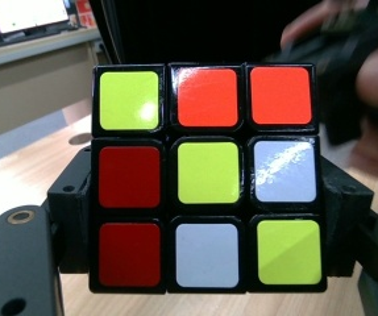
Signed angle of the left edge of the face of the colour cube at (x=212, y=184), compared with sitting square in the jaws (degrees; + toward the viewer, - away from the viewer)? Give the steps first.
Normal (right, down, forward): x=0.01, y=-0.06, z=-1.00
Line between the fingertips: x=1.00, y=0.00, z=0.09
Result: -5
